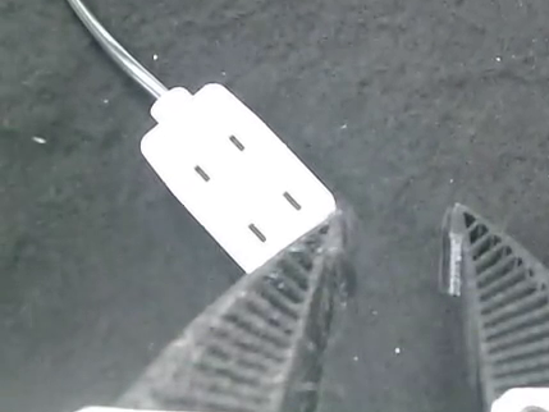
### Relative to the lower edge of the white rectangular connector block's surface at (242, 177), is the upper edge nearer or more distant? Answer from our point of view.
more distant

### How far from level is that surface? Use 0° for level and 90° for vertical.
4°

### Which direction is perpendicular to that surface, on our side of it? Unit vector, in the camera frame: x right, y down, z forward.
x=-0.16, y=-0.14, z=-0.98

